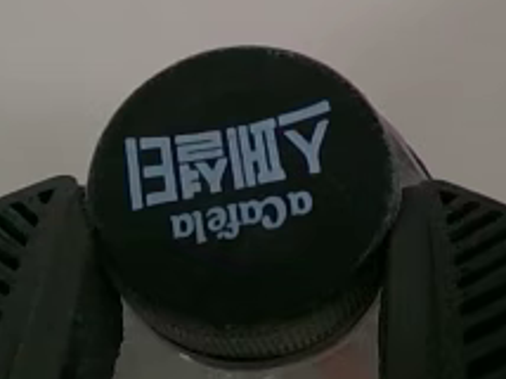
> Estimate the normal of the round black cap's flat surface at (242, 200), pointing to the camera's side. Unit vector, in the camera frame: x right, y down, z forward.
x=-0.09, y=-0.42, z=-0.91
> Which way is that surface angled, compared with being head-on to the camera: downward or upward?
Up.
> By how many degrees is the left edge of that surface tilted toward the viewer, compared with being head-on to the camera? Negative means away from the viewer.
-6
